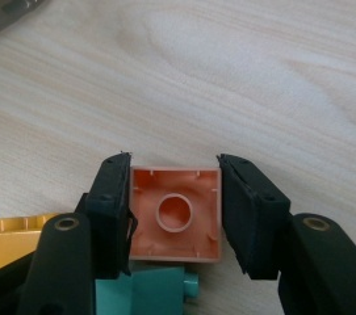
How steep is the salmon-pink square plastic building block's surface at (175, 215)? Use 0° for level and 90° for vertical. 2 degrees.
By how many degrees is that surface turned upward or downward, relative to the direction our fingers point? 29 degrees upward.
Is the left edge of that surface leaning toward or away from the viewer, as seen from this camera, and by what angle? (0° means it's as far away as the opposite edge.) 0 degrees.
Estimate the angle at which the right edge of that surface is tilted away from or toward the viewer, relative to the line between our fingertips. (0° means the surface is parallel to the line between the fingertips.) 5 degrees toward the viewer.
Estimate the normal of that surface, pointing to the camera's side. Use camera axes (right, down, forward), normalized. x=0.01, y=-0.19, z=-0.98
